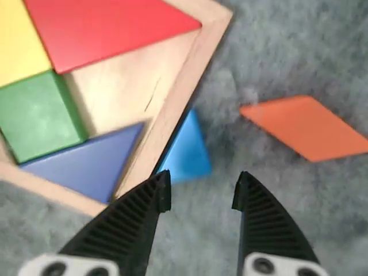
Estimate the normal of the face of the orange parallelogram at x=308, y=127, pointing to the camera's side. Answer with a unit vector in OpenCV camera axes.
[-0.02, 0.31, -0.95]
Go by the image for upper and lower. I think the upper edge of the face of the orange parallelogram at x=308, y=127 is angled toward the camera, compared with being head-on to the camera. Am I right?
yep
